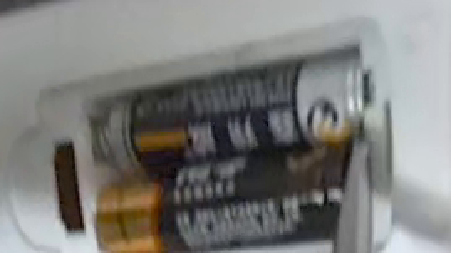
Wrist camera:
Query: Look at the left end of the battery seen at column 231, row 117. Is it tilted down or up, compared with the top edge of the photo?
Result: Down.
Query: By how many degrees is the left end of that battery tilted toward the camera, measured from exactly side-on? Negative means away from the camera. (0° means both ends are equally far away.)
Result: -35
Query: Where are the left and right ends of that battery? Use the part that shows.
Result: column 95, row 143 and column 368, row 90
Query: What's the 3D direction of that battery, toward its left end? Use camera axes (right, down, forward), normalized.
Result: [-0.81, 0.14, 0.57]
